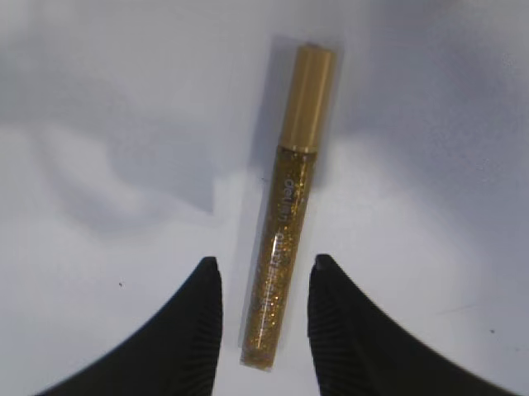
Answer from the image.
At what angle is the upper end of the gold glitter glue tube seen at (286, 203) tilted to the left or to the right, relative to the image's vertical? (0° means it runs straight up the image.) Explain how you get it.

Ends: upper (317, 45); lower (255, 367)
Result: right by 11°

